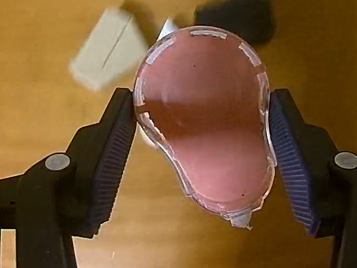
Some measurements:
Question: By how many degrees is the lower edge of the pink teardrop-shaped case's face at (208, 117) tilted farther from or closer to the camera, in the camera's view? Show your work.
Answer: Normal (right, down, forward): (0.05, 0.22, -0.97)
Result: farther by 10°

